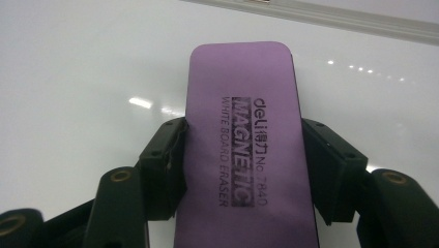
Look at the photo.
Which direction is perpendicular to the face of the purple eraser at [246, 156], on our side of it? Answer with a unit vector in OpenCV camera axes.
x=-0.07, y=-0.34, z=-0.94

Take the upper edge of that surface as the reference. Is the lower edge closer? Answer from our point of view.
Yes

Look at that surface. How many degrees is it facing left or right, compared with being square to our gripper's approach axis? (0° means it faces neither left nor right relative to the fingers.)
Left by 6°

